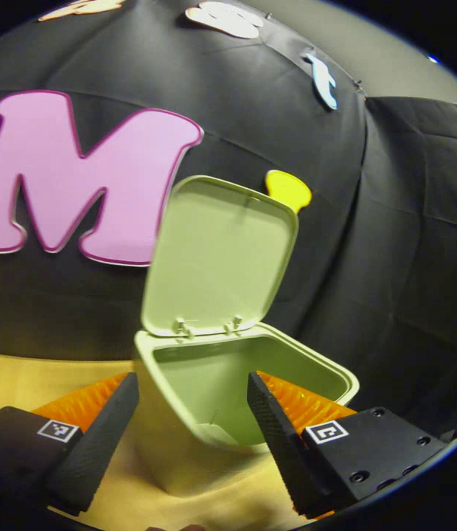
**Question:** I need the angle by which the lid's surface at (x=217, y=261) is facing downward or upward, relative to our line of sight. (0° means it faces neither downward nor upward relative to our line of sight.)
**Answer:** downward by 17 degrees

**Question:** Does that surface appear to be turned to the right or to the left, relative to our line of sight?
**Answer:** to the right

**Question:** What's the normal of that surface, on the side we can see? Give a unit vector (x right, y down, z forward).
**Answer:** [0.55, 0.26, -0.79]

